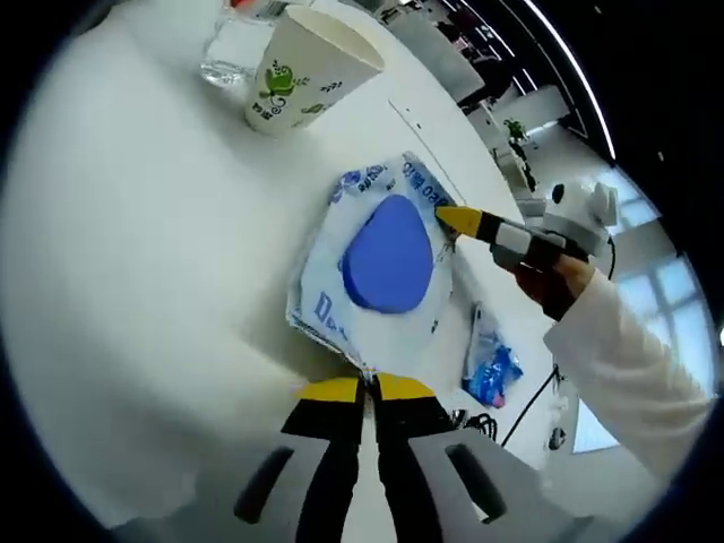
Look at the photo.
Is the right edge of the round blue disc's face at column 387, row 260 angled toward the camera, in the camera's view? no
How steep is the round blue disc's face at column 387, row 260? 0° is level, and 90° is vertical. 1°
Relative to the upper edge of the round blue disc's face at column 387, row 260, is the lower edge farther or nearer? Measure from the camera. nearer
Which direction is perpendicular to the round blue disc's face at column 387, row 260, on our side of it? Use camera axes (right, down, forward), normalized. (0.62, -0.25, -0.74)
